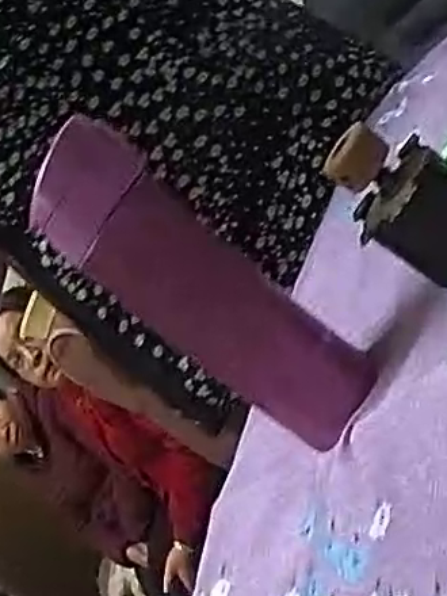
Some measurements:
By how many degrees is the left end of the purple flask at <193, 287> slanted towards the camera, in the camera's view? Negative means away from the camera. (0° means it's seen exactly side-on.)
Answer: 4
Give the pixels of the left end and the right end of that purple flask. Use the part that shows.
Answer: <47, 145> and <353, 418>
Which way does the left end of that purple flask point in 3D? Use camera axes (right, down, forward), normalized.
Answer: x=-0.78, y=-0.62, z=-0.10
